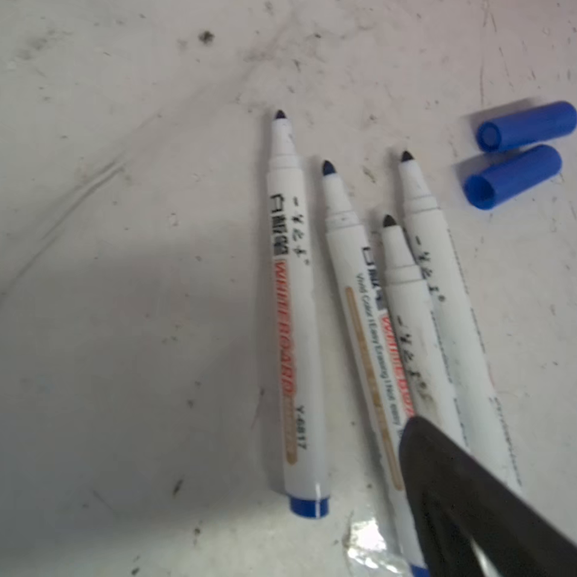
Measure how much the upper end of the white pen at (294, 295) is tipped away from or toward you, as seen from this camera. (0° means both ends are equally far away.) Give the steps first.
Ends: upper (280, 110); lower (311, 518)
Axis, lower to upper (right, down, forward): x=-0.06, y=-0.99, z=0.09
Result: Away from me by 5 deg.
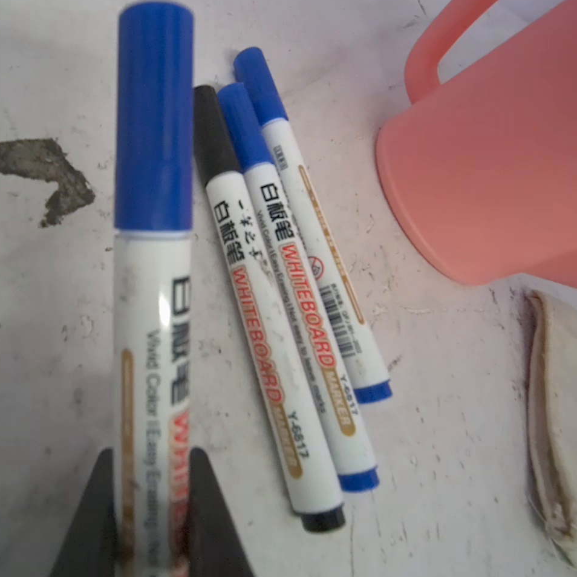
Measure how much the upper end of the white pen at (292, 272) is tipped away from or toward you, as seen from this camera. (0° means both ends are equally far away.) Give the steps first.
Ends: upper (230, 84); lower (365, 490)
Axis, lower to upper (right, down, forward): x=-0.30, y=-0.94, z=0.13
Result: Away from me by 11 deg.
